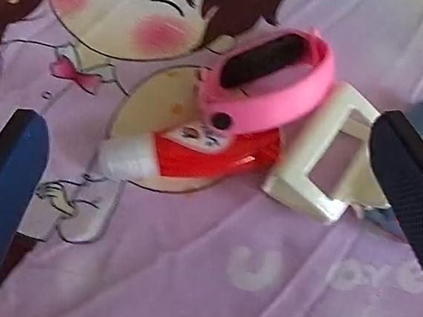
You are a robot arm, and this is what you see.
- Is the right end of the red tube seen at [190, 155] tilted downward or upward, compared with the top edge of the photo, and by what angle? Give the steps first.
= Ends: right [281, 146]; left [98, 158]
Result: 4° up
